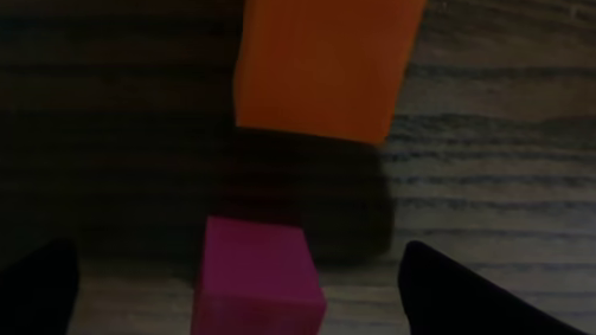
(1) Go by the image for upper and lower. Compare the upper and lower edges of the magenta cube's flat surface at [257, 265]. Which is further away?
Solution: upper
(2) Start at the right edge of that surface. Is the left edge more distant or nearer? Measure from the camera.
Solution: nearer
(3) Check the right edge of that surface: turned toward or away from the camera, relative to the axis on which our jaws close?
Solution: away
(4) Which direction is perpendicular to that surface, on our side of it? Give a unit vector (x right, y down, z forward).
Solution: x=0.20, y=-0.89, z=-0.41
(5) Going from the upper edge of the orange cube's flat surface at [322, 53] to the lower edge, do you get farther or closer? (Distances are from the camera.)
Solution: farther
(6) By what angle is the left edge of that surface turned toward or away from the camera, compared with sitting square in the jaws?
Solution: toward by 5°
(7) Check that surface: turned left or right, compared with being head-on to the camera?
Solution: right
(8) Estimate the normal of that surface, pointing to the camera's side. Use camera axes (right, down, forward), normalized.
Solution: x=0.17, y=0.45, z=-0.88
